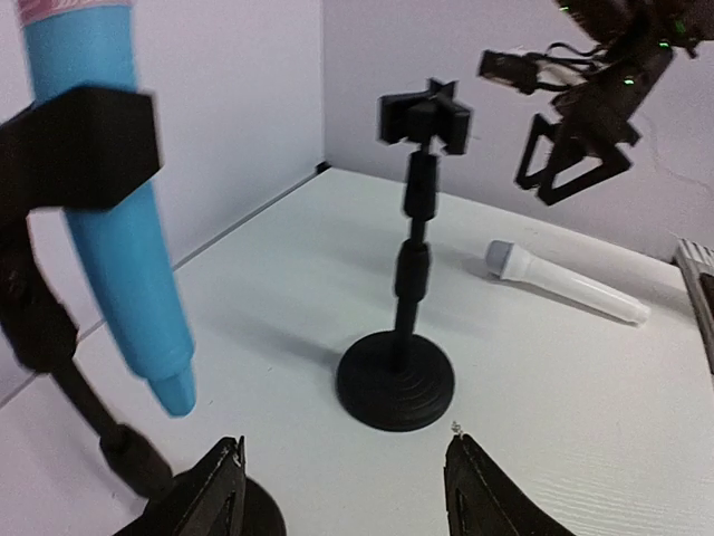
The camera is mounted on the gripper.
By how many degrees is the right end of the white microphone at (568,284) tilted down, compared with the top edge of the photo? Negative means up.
22
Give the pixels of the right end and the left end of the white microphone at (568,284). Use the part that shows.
(648,318) and (487,252)
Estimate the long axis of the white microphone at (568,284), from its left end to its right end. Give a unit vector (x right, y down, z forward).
(0.89, 0.36, -0.29)
